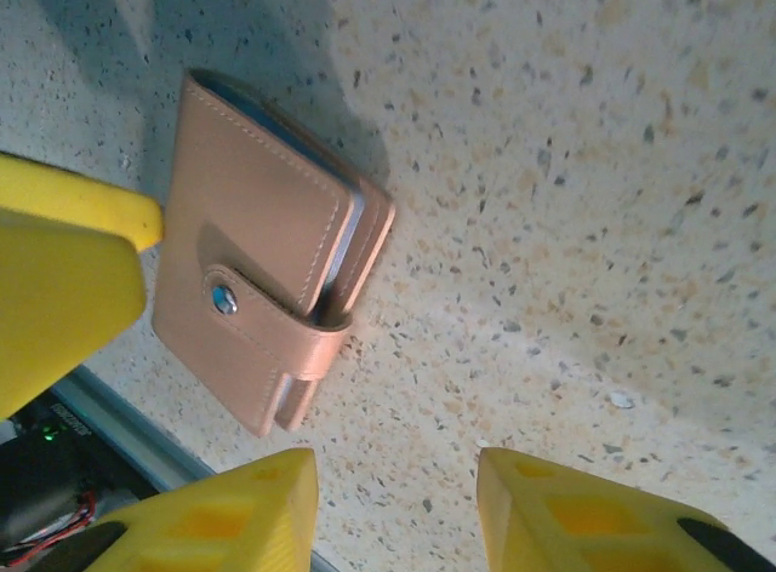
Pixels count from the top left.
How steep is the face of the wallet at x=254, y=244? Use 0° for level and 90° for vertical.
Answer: 2°
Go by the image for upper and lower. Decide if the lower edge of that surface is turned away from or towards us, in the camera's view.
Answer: away from us
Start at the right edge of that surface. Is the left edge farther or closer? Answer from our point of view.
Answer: farther
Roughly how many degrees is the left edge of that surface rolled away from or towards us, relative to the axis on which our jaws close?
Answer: 34° away from us
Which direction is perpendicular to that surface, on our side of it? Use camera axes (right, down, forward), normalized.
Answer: (-0.56, 0.30, -0.77)
